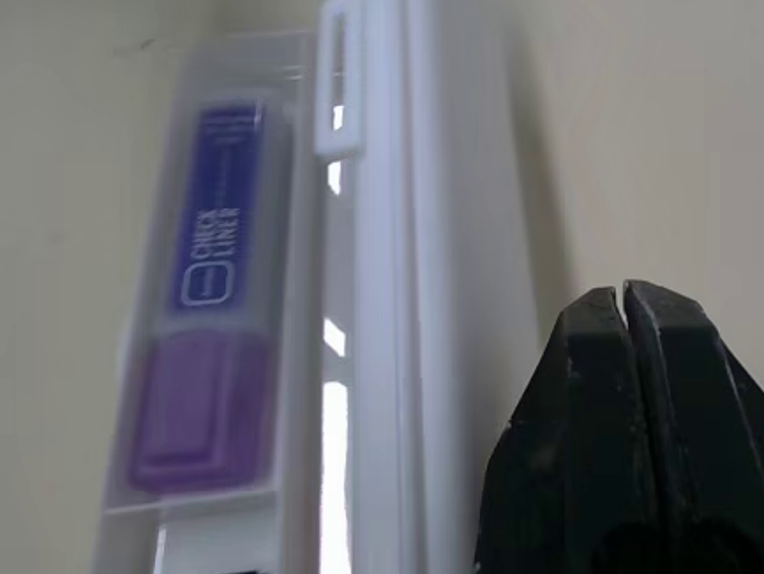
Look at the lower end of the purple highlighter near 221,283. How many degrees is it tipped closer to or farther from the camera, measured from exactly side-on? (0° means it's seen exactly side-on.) 26 deg closer
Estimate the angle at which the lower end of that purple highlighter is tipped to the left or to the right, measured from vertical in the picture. 9 deg left
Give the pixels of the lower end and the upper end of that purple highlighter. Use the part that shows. 191,493 and 251,86
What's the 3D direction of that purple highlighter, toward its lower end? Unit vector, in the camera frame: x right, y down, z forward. (-0.02, 0.91, -0.42)
